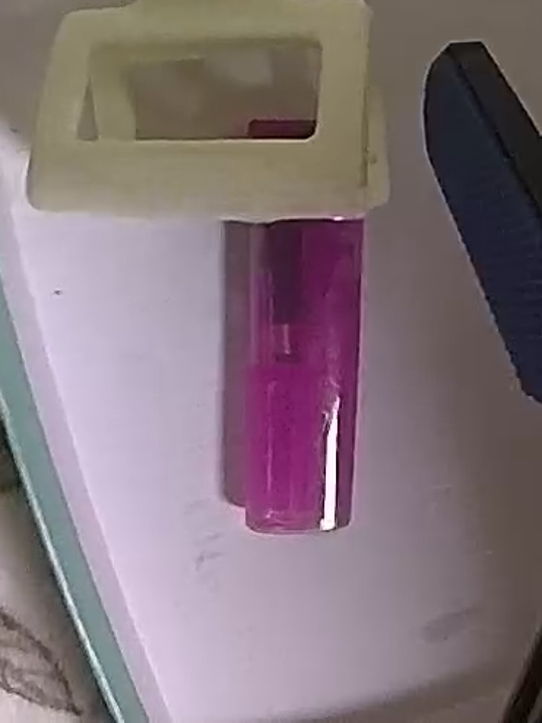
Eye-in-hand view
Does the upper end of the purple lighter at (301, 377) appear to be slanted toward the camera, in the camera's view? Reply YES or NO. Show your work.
Ends: upper (307, 218); lower (292, 533)
Axis, lower to upper (right, down, forward): x=0.02, y=-0.95, z=-0.31
Result: YES
